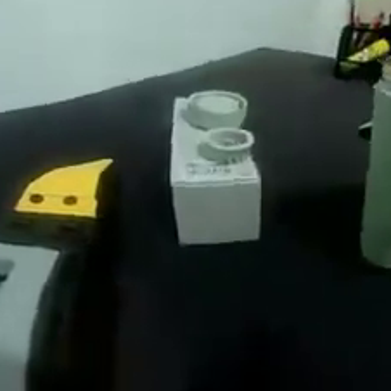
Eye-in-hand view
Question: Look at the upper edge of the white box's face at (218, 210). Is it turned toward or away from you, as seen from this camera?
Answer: toward

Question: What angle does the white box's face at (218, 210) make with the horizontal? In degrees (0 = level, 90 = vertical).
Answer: 88°

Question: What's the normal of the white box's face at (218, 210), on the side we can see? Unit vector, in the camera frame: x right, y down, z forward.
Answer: x=0.03, y=0.62, z=-0.78

